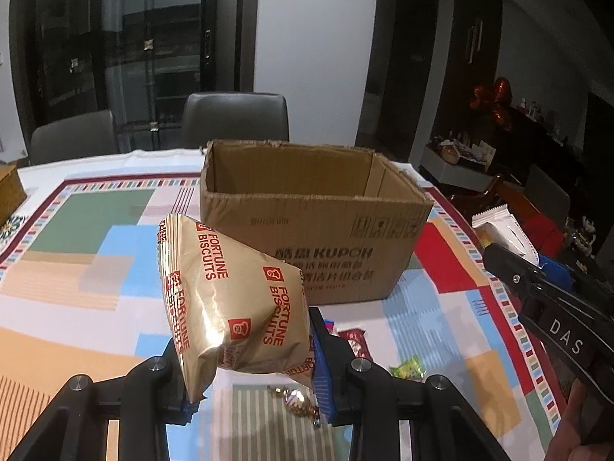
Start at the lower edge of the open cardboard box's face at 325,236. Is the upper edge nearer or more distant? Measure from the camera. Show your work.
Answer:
Normal (right, down, forward): x=0.21, y=0.61, z=-0.77
Result: nearer
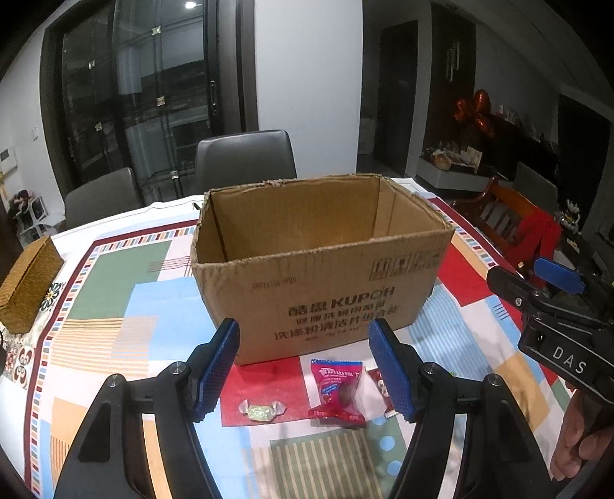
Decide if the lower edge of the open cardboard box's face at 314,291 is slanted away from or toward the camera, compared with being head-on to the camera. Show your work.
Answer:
Normal (right, down, forward): x=0.24, y=0.59, z=-0.77
Result: away
